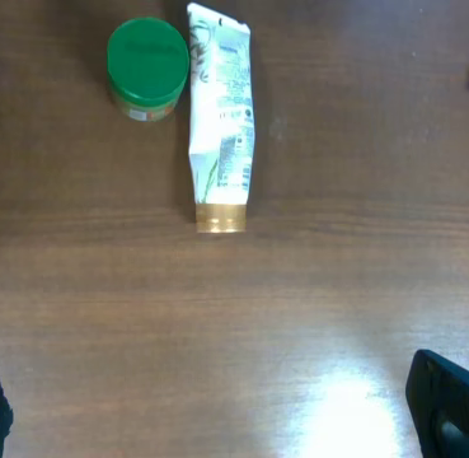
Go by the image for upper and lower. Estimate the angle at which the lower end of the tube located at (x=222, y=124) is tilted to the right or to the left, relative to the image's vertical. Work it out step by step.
Ends: lower (x=223, y=231); upper (x=220, y=3)
Result: 1 degree right.
